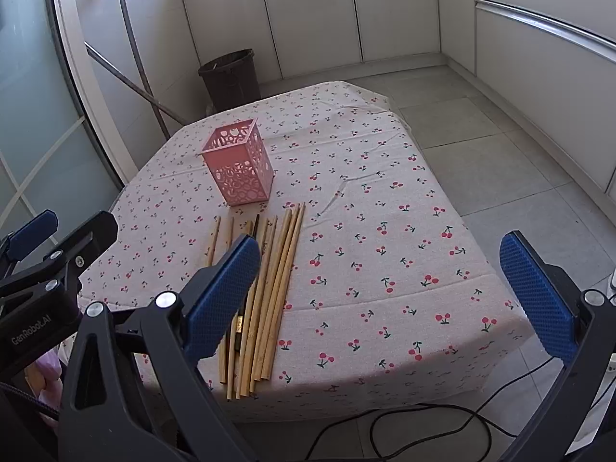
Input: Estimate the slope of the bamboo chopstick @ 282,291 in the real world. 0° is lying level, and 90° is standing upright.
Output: 1°.
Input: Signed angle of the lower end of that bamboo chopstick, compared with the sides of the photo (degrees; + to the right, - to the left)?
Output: -12
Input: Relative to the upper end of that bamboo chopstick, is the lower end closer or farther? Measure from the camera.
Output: Closer.
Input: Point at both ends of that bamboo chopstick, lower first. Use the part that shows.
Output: 266,379 and 303,203
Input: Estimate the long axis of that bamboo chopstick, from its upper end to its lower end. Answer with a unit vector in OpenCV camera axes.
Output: x=-0.17, y=0.76, z=-0.63
